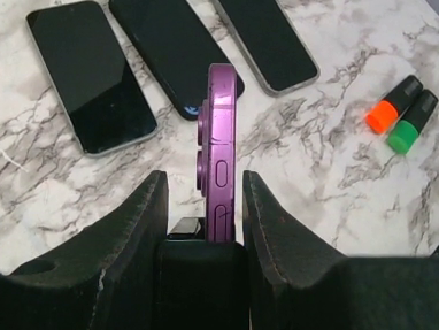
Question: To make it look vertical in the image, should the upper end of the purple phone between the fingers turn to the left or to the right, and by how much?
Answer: Turn it to the left by 2°.

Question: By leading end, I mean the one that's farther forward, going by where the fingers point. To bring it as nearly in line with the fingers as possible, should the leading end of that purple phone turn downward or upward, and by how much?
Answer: Turn it downward by 29°.

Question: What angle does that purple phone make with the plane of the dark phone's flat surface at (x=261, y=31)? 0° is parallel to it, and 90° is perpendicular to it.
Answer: 14°.

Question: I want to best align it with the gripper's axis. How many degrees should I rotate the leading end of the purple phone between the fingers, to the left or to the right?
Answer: Turn it to the left by 2°.

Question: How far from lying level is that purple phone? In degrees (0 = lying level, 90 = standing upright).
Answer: 14°.

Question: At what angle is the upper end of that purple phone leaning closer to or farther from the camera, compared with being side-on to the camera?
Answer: Farther from the camera by 8°.

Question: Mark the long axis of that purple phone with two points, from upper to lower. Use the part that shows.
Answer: (x=222, y=64) and (x=217, y=240)

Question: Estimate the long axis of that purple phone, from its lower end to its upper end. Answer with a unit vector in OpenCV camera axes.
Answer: x=0.03, y=-0.99, z=0.10

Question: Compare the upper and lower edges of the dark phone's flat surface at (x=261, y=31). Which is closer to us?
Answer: The lower edge.

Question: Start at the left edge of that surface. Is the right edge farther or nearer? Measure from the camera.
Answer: Farther.

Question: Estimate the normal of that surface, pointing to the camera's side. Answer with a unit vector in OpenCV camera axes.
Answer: x=0.34, y=-0.32, z=-0.88

